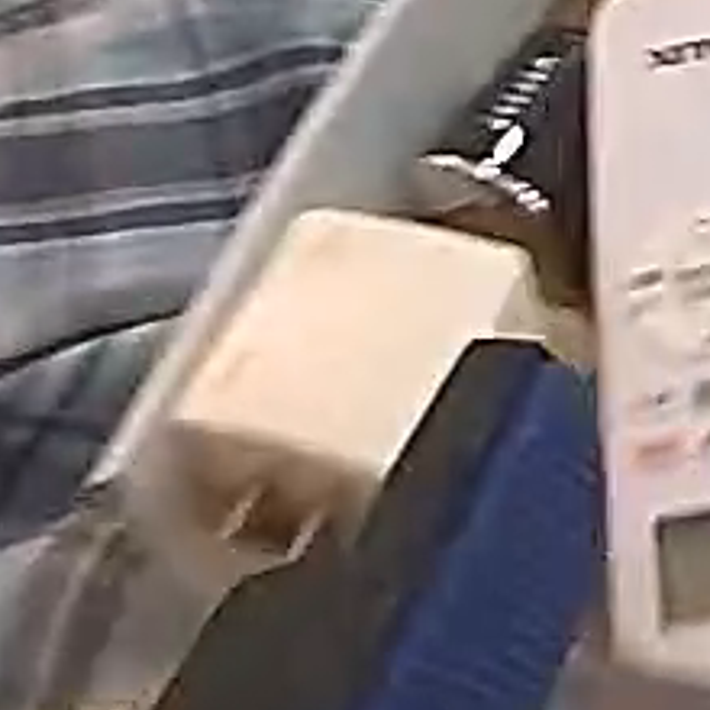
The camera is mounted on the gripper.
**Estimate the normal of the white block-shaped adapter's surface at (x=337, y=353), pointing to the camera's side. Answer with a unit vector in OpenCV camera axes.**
(-0.28, -0.64, -0.71)

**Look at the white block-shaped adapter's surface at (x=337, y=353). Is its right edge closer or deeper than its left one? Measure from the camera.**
Closer

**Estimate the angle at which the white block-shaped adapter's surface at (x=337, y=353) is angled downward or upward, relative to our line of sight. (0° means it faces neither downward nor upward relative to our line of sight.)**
Up by 42 degrees

